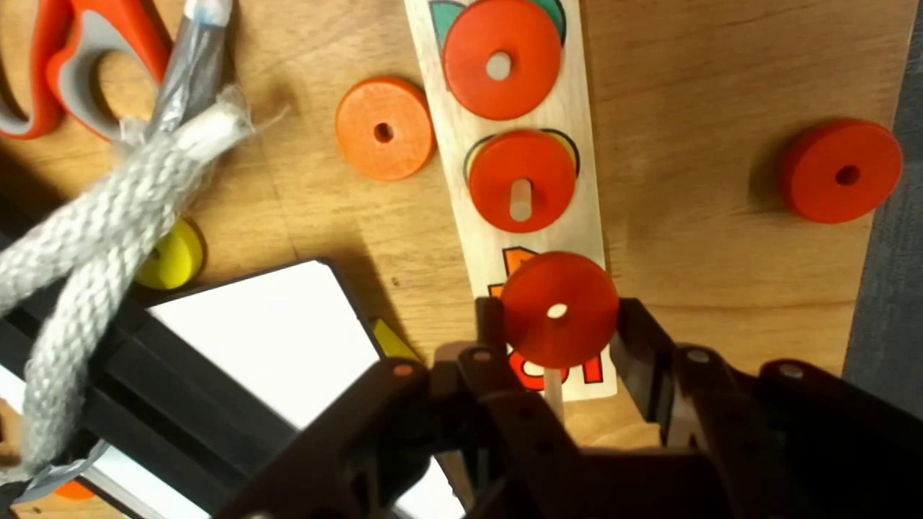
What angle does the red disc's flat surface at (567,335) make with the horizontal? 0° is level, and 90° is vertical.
16 degrees
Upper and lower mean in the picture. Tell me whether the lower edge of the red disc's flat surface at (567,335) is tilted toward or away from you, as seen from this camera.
away
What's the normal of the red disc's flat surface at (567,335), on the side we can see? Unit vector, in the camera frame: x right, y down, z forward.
x=0.00, y=0.22, z=-0.98
